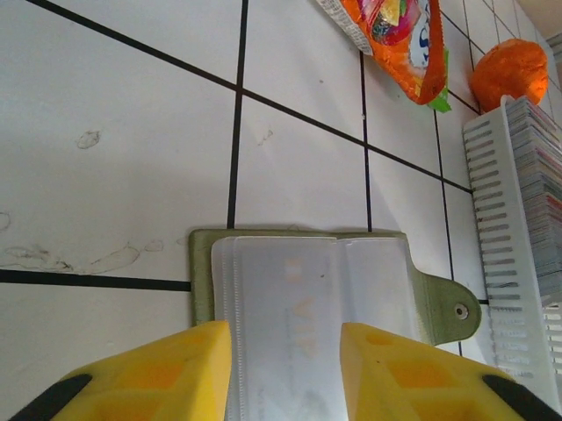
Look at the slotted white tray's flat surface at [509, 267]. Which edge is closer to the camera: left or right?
Right.

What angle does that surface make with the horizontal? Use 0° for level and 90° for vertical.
74°.

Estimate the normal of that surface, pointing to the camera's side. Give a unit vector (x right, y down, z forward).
[-0.93, -0.08, -0.36]

